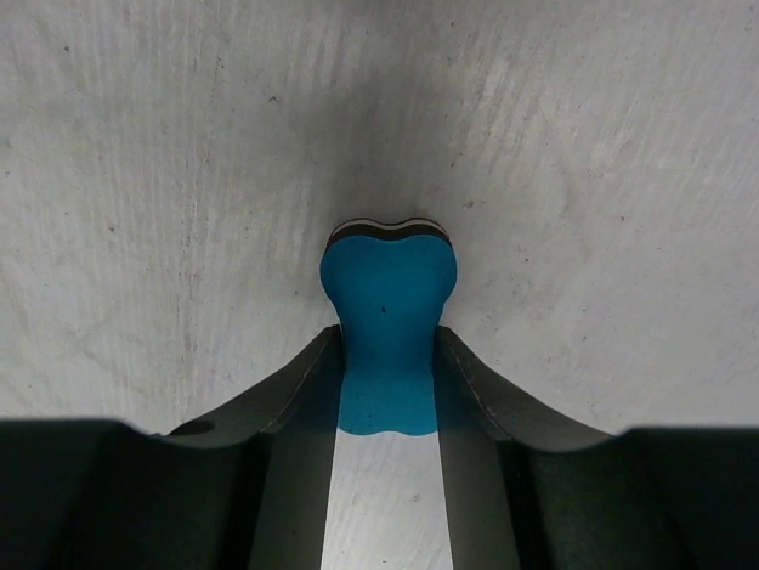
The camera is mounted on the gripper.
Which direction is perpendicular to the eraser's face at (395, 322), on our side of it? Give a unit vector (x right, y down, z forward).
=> (0.10, 0.42, -0.90)
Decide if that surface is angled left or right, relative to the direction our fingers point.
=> right
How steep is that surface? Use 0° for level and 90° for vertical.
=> 7 degrees
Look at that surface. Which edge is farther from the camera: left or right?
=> the right edge
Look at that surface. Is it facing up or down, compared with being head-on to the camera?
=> down
